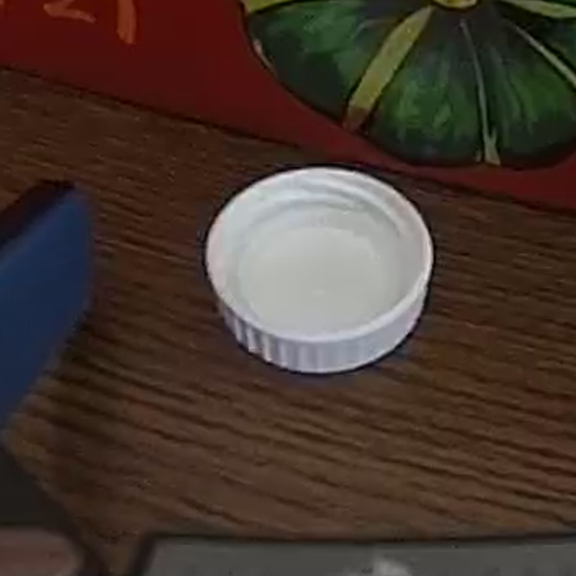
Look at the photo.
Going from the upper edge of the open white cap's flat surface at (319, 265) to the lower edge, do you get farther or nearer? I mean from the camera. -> nearer
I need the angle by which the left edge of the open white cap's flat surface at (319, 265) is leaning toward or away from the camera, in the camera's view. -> away by 3°
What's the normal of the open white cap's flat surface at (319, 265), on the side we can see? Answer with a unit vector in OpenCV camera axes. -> (-0.06, -0.54, -0.84)
